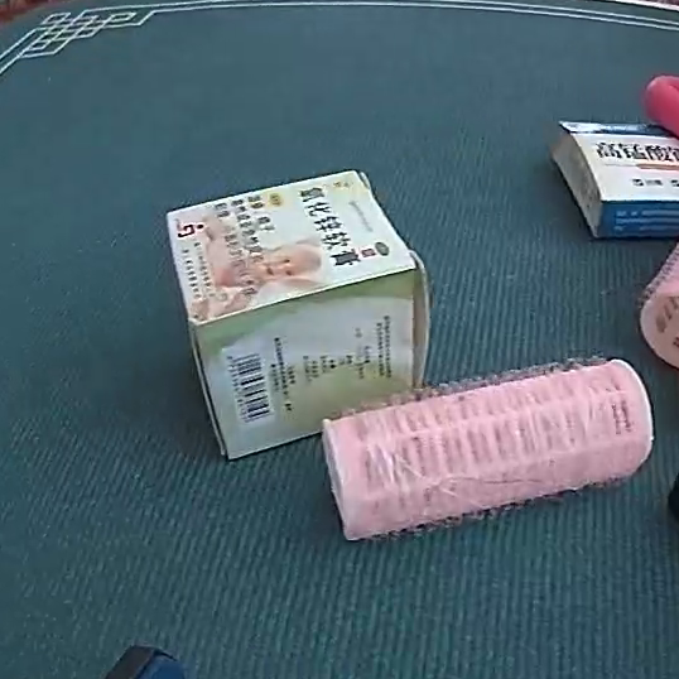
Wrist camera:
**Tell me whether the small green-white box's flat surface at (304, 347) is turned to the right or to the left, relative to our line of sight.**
Right

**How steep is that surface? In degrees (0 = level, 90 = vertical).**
90°

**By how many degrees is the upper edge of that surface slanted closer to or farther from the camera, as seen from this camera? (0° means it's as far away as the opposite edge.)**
Closer by 40°

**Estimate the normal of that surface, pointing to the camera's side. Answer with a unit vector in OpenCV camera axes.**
(0.30, 0.61, -0.73)

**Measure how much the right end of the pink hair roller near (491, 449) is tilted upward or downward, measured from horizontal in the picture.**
Up by 14°

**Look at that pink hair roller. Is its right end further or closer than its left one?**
Further

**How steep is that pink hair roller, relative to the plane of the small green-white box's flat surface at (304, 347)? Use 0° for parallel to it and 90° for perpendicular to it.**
4°

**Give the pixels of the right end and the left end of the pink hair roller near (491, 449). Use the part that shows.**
(651, 409) and (331, 488)

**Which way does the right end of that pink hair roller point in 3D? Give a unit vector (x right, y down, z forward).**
(0.97, -0.19, 0.16)

